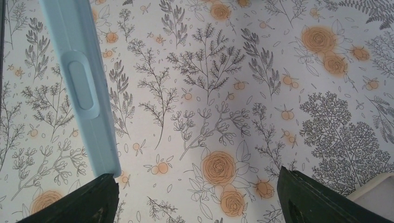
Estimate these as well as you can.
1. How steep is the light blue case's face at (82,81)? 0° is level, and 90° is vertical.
44°
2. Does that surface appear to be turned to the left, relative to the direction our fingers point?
no
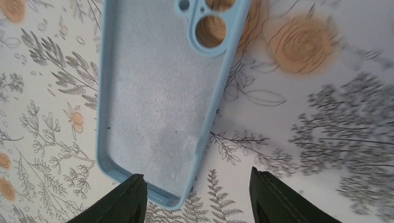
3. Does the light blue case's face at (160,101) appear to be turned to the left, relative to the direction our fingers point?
yes
